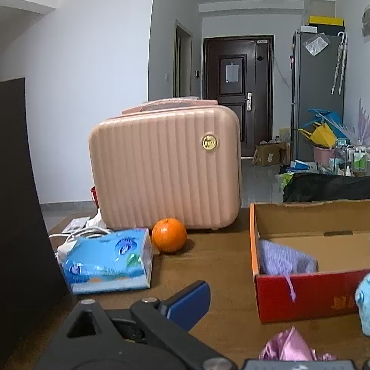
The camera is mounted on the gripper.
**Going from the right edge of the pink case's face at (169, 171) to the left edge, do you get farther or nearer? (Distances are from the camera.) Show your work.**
Normal (right, down, forward): [-0.22, 0.28, -0.93]
Result: farther

